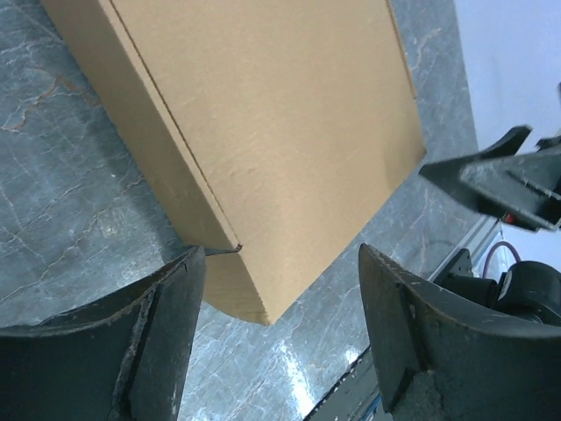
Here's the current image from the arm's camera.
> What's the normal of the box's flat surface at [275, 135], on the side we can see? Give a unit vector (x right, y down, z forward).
[0.67, -0.03, -0.74]
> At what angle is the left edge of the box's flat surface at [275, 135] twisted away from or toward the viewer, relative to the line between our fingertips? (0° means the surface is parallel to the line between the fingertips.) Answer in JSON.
{"direction": "toward", "degrees": 43}
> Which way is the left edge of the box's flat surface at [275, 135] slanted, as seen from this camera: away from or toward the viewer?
Toward
